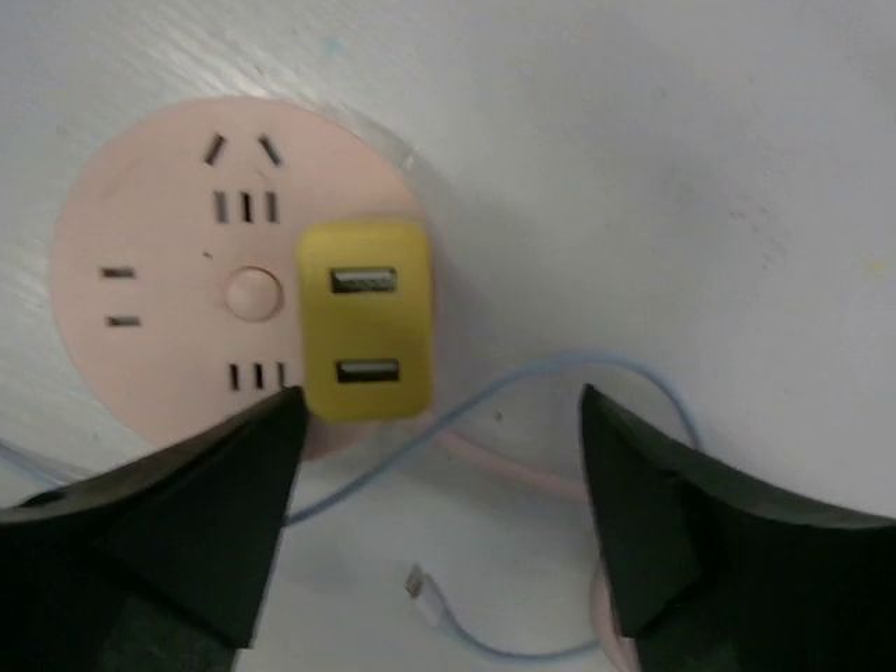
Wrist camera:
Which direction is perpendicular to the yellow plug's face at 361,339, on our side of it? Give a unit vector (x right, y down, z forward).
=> [0.10, 0.21, -0.97]
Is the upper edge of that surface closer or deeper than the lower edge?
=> Closer.
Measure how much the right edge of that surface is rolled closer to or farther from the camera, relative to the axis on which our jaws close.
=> Farther by 7 deg.
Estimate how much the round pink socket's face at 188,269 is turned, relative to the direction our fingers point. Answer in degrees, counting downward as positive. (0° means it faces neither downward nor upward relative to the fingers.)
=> -40
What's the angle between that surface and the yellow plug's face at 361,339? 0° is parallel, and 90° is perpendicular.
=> 3 deg.
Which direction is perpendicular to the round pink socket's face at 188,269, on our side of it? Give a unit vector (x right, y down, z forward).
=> [0.14, 0.19, -0.97]
